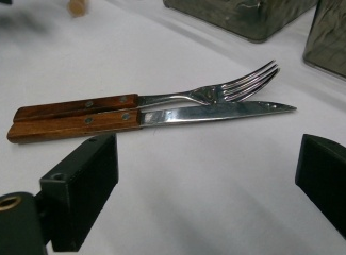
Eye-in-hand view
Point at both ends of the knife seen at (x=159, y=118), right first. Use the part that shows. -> (x=295, y=104) and (x=7, y=134)
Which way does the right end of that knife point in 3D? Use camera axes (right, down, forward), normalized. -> [0.99, -0.10, -0.05]
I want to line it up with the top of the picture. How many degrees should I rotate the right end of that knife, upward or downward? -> Turn it 6° down
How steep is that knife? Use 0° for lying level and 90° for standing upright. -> 4°
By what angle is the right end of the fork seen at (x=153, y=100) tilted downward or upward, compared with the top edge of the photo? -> 6° up
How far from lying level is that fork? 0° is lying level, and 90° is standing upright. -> 3°
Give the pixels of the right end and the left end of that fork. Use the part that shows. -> (x=279, y=87) and (x=12, y=115)
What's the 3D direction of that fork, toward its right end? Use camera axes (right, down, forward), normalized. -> [0.99, -0.10, -0.06]
